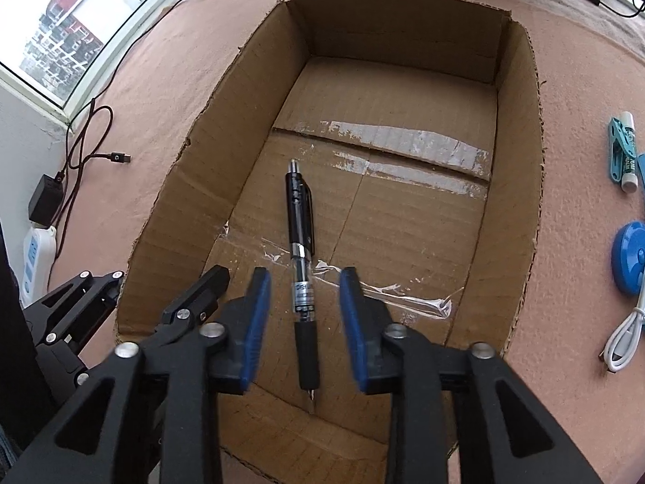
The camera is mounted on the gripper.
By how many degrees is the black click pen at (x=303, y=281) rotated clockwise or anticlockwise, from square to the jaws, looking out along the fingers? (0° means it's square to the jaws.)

anticlockwise by 4 degrees

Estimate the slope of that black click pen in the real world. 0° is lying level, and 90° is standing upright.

0 degrees

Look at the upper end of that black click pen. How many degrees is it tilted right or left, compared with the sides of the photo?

left by 3 degrees

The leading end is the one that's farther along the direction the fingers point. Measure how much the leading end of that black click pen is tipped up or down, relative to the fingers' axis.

up by 53 degrees

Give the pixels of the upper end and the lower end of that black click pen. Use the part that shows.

(x=296, y=159) and (x=309, y=401)

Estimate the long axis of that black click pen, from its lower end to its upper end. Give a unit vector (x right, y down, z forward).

x=-0.07, y=-0.97, z=0.24

